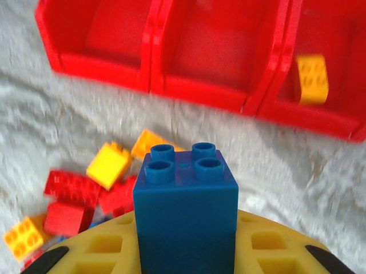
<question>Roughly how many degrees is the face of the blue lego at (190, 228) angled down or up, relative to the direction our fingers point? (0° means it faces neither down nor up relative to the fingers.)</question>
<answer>up by 10°</answer>
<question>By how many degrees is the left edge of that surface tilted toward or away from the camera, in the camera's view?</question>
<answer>toward by 4°</answer>
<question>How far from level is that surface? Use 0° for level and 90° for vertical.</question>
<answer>22°</answer>
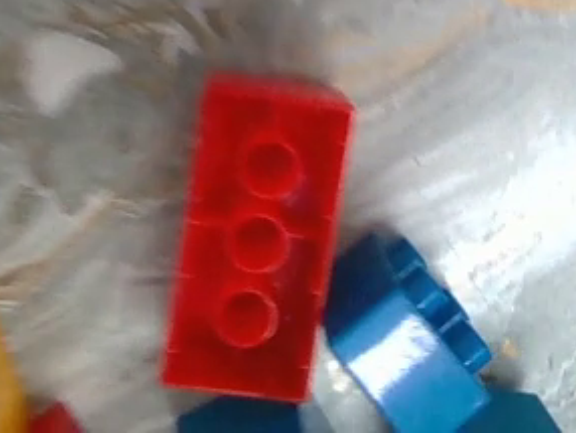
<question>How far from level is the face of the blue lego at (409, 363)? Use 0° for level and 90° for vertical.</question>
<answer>0°</answer>
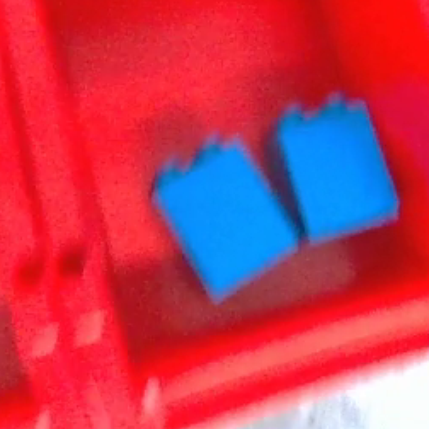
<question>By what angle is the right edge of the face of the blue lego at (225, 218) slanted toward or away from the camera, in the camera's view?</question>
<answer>away by 8°</answer>
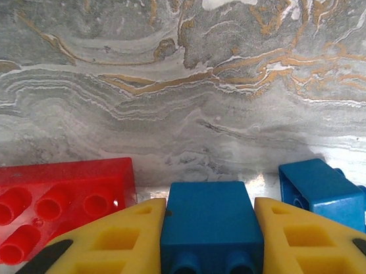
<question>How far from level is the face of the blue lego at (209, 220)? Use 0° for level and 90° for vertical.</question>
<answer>89°</answer>
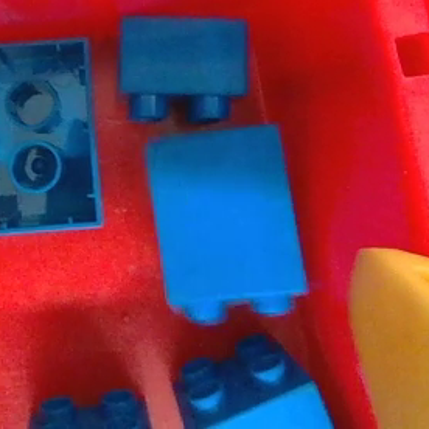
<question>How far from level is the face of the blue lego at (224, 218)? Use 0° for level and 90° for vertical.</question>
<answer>1°</answer>
